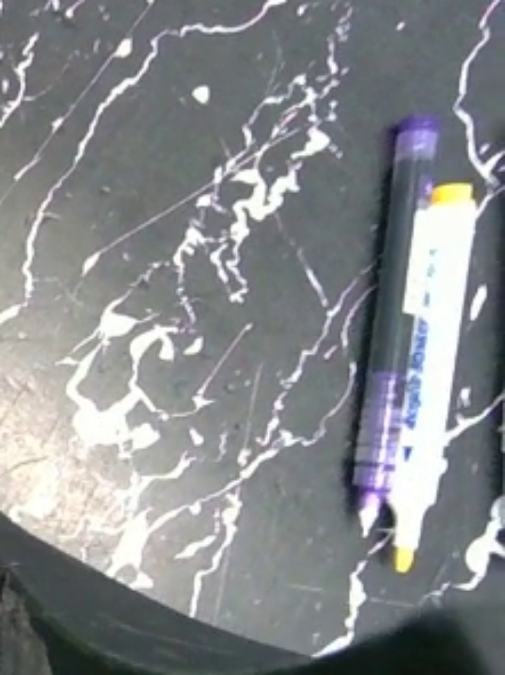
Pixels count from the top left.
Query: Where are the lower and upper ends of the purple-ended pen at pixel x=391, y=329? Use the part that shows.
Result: x=367, y=532 and x=416, y=117
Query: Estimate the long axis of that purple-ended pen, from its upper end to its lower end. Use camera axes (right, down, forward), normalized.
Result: [-0.10, 0.99, -0.13]
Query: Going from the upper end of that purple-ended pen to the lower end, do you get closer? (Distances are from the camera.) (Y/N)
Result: Y
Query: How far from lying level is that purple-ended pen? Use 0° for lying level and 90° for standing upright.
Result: 0 degrees.
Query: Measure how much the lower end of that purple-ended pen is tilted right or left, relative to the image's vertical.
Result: Left by 7 degrees.
